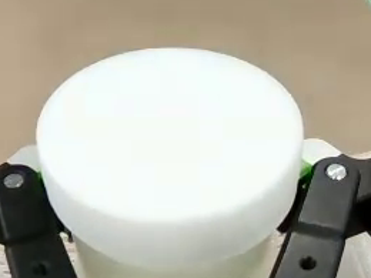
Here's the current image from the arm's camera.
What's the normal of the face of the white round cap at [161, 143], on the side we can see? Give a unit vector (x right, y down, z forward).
[-0.04, -0.67, -0.74]

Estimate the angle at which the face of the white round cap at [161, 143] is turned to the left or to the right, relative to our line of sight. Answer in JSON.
{"direction": "left", "degrees": 5}

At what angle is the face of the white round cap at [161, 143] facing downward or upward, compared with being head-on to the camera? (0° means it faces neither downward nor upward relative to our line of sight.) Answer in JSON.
{"direction": "up", "degrees": 42}

